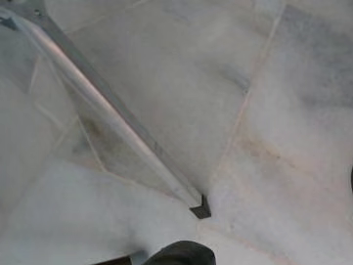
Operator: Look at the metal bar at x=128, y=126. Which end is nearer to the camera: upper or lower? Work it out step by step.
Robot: Ends: lower x=209, y=216; upper x=19, y=7
Axis, upper to lower (right, down, forward): (0.40, 0.57, 0.71)
Result: The upper end
